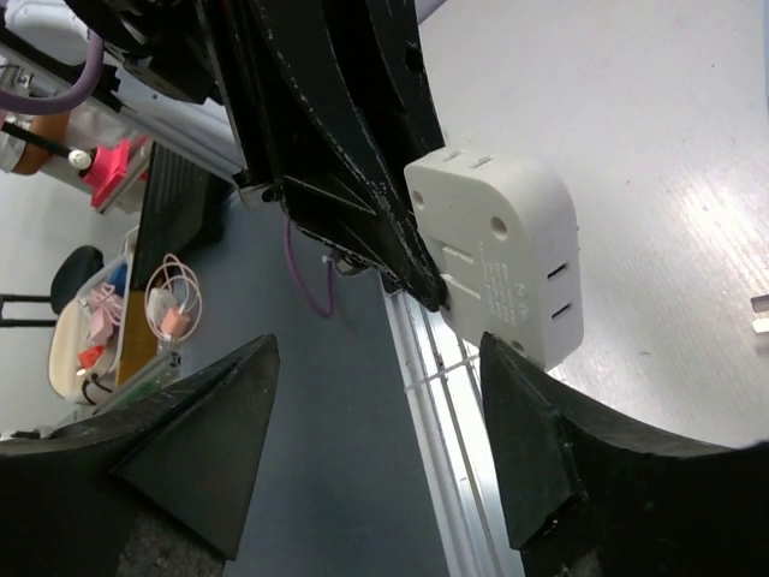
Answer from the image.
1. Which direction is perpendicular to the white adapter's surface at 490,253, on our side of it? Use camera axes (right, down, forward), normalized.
x=-0.80, y=0.49, z=-0.36
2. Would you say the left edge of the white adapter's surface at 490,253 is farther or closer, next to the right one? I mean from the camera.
Farther.
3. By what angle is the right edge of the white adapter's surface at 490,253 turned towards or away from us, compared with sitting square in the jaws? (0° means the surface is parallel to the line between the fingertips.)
Towards us by 52 degrees.
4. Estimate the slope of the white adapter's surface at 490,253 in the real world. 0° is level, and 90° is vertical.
54 degrees.
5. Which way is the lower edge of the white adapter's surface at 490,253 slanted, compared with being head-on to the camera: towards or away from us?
Away from us.
